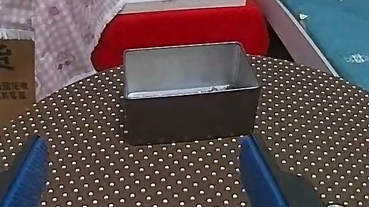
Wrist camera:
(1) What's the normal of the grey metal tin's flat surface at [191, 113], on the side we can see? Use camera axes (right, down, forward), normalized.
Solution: (0.14, 0.64, -0.76)
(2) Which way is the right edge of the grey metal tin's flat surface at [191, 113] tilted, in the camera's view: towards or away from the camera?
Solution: away from the camera
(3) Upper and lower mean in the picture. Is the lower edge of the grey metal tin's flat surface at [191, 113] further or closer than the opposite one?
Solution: further
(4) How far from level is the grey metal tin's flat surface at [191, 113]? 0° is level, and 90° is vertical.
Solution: 90 deg
